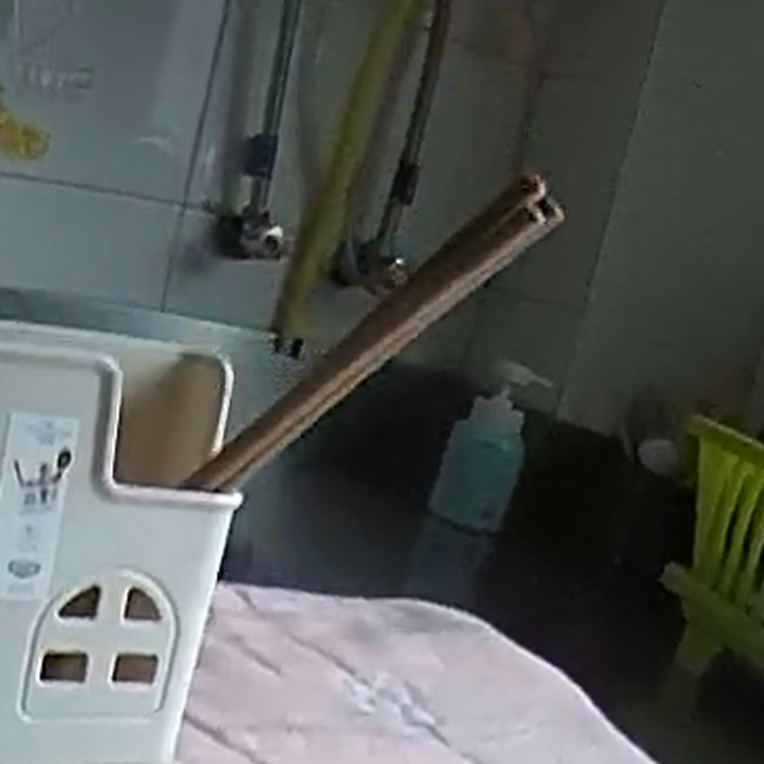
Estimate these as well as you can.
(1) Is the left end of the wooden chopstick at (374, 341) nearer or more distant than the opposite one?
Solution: more distant
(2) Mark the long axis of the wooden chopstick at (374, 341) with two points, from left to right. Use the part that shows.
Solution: (199, 501) and (553, 192)
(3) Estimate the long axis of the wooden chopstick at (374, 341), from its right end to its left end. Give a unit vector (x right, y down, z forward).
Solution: [-0.72, 0.67, 0.19]
